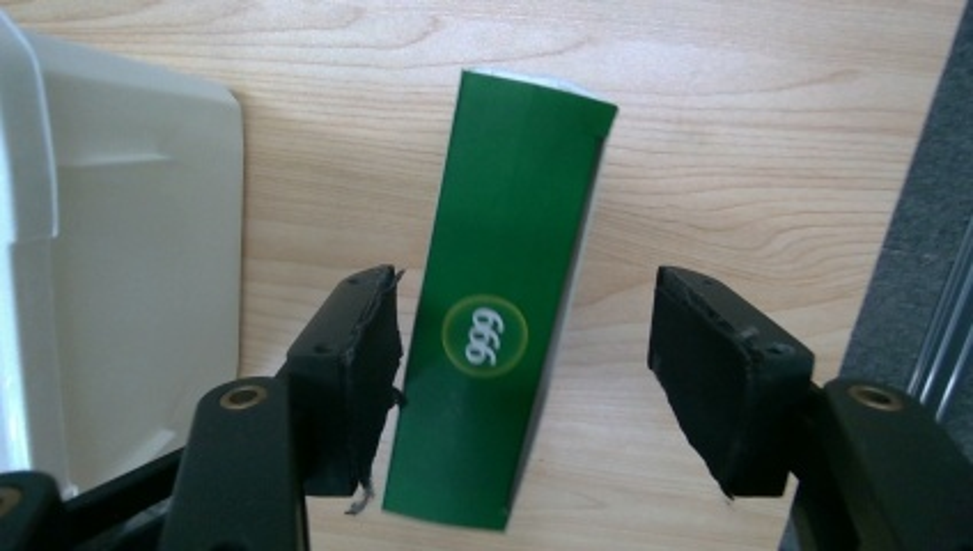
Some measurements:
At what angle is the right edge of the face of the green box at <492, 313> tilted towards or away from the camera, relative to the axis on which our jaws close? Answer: Towards by 3 degrees.
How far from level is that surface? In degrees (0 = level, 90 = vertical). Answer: 2 degrees.
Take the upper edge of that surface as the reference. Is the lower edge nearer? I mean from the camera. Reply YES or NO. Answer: NO
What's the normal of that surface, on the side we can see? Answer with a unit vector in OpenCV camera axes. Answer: [-0.05, 0.24, -0.97]
